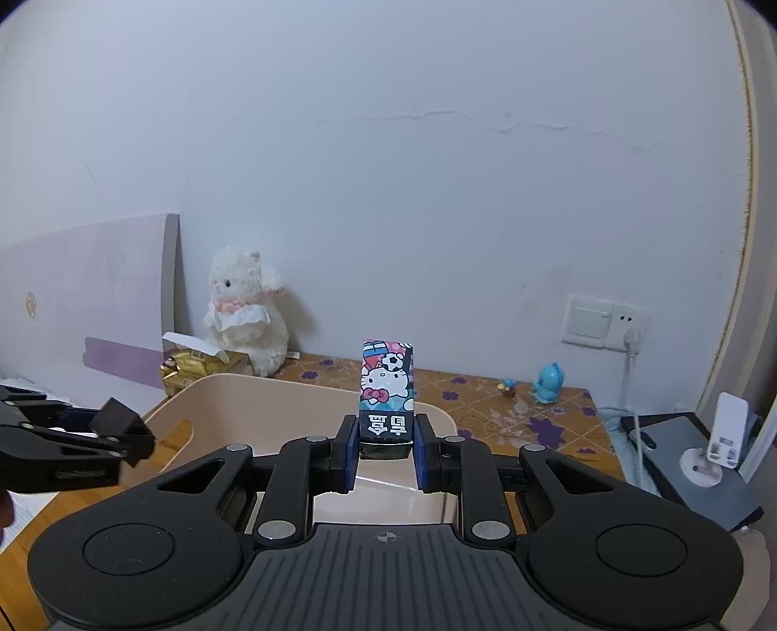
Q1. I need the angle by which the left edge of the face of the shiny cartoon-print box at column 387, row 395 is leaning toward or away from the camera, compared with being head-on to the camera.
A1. Toward the camera by 2 deg.

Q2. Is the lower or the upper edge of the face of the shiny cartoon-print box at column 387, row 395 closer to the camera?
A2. The lower edge.

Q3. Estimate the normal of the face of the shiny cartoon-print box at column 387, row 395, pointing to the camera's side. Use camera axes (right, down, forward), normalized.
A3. [0.03, -0.67, -0.74]

